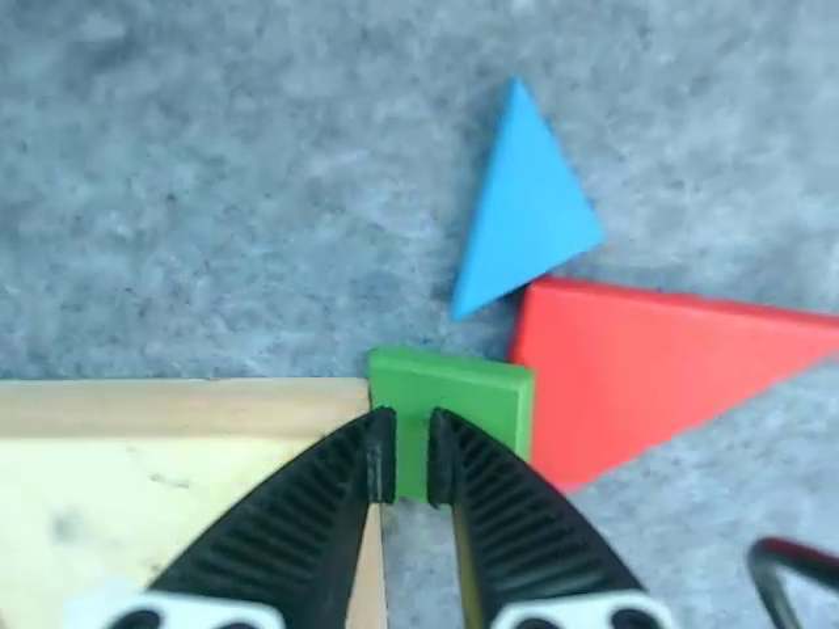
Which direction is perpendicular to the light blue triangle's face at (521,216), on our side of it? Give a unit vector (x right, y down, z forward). [-0.06, 0.40, -0.92]
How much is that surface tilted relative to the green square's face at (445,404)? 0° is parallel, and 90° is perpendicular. 20 degrees
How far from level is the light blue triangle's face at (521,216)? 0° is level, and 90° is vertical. 1 degree
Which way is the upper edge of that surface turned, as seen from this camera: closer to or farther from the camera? closer to the camera
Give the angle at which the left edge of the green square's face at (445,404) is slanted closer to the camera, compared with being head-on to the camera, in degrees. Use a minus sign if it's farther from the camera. -25
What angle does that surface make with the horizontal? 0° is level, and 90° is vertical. 21 degrees
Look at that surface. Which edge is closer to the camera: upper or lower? the upper edge
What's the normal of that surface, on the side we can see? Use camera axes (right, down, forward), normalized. [-0.40, 0.36, -0.84]
